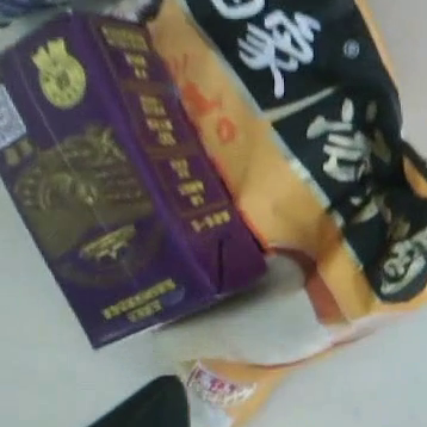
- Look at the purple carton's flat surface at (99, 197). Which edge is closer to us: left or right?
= The right edge
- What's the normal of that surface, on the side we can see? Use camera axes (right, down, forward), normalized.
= x=-0.52, y=0.04, z=-0.85
